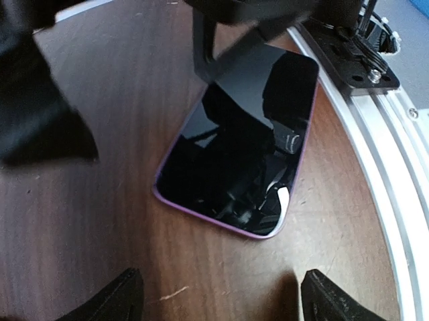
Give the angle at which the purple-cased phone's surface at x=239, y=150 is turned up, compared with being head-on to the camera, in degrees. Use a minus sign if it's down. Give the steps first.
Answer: Normal (right, down, forward): x=-0.04, y=-0.42, z=-0.91
Result: 27
